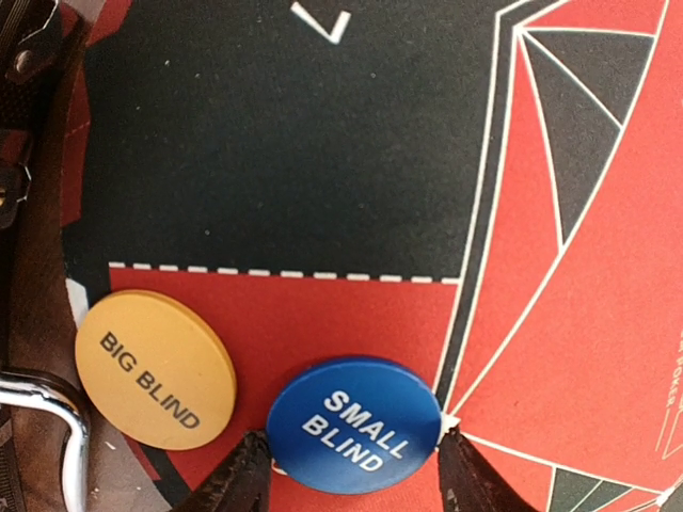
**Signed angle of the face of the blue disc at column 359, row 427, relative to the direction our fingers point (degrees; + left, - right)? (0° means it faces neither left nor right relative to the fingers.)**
-4

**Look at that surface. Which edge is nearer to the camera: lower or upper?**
the upper edge

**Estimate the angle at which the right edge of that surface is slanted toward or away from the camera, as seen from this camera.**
5° away from the camera

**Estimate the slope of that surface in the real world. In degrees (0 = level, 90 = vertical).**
4°

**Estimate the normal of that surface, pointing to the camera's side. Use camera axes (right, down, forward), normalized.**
[0.02, 0.16, -0.99]

